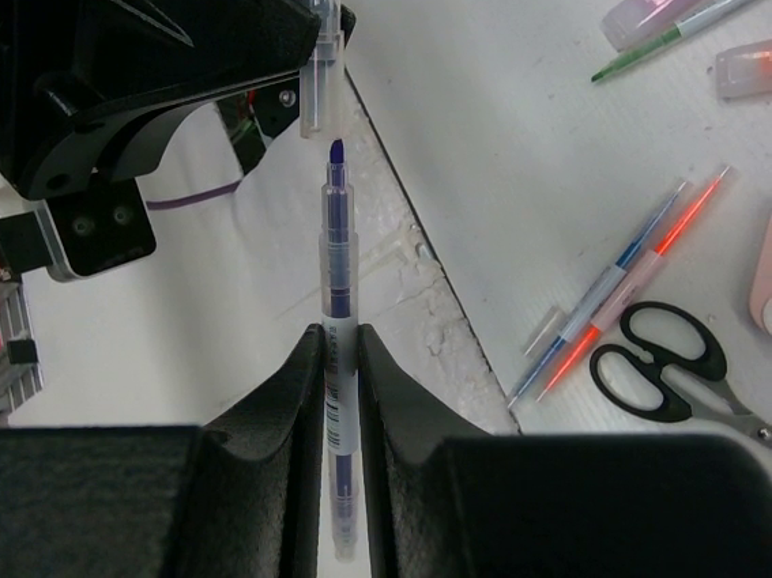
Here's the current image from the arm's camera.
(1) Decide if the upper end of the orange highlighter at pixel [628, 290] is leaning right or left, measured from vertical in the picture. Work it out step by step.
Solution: Ends: upper [729, 166]; lower [537, 401]
Result: right
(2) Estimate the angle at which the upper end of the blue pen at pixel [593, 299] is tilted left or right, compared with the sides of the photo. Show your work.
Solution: Ends: upper [685, 182]; lower [508, 406]
Result: 38° right
